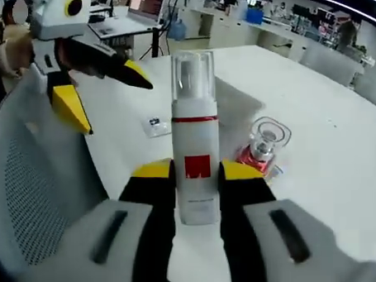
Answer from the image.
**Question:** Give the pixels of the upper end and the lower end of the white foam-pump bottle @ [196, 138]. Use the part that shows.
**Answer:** [194, 51] and [198, 225]

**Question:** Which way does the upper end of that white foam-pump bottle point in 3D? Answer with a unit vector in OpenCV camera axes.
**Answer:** [-0.02, -0.98, -0.21]

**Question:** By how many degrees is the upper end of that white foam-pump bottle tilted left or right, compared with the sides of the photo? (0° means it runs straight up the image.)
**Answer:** 1° left

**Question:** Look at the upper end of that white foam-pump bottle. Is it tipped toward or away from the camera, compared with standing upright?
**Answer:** away

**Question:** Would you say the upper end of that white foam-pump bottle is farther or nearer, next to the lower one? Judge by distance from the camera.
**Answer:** nearer

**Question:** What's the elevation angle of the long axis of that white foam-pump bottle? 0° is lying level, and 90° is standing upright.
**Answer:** 54°

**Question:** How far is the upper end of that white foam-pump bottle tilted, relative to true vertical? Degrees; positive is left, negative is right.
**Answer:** 14

